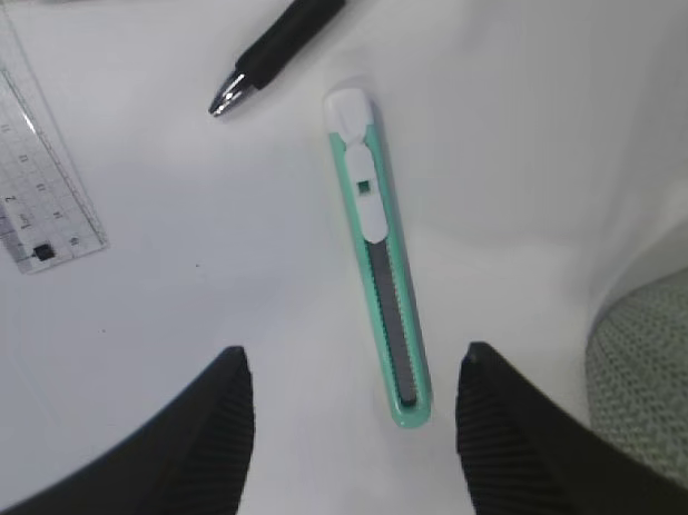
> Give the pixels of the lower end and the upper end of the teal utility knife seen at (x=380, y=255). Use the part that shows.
(x=416, y=427) and (x=345, y=87)
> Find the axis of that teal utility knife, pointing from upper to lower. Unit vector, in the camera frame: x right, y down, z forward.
x=0.21, y=0.92, z=0.34
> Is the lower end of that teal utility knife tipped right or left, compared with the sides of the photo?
right
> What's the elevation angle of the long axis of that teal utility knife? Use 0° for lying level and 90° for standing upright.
3 degrees
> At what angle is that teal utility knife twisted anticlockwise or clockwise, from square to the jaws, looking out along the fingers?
12 degrees anticlockwise
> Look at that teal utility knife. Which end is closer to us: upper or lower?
the upper end
